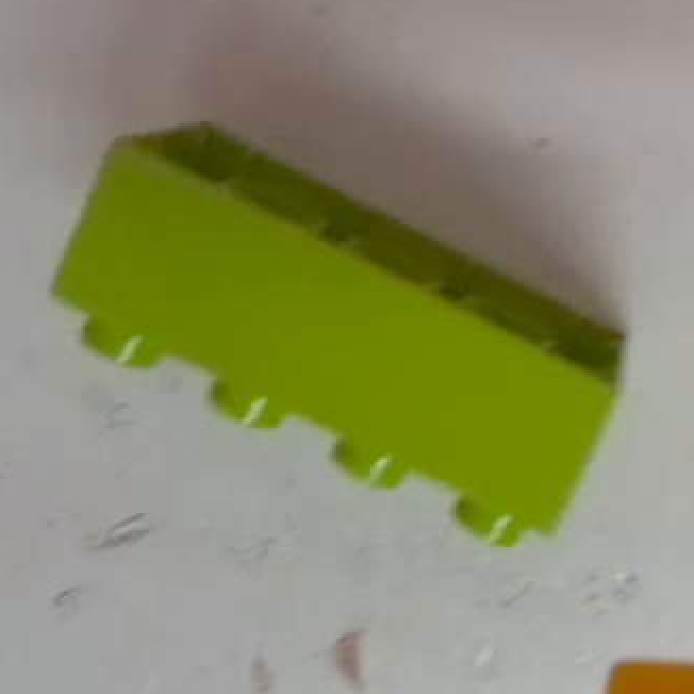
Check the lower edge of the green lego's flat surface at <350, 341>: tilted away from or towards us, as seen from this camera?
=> away from us
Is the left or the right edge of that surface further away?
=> the left edge
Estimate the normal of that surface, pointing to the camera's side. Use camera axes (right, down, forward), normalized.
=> (-0.21, 0.21, -0.96)
